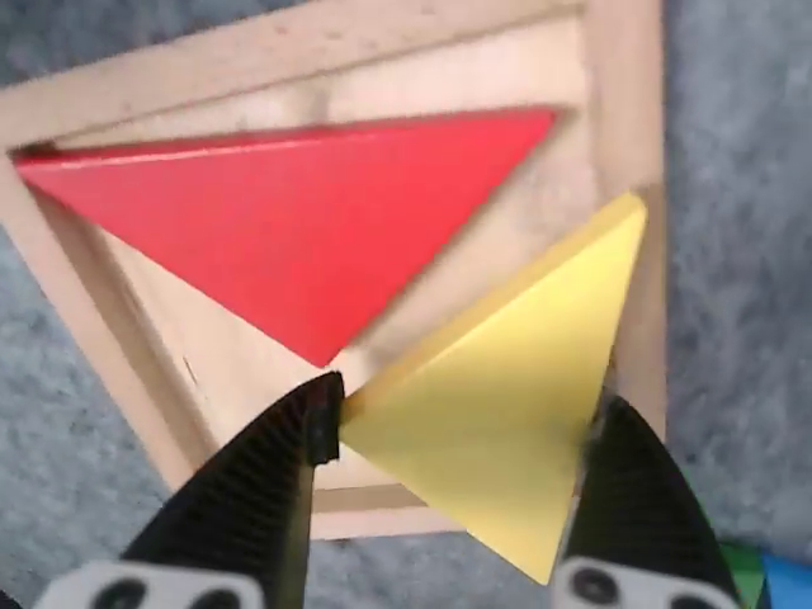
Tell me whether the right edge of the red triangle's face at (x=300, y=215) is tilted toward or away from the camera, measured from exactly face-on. toward the camera
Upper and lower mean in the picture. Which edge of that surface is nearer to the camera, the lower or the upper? the upper edge
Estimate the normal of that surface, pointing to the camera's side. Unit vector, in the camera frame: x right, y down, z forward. (-0.09, 0.52, -0.85)
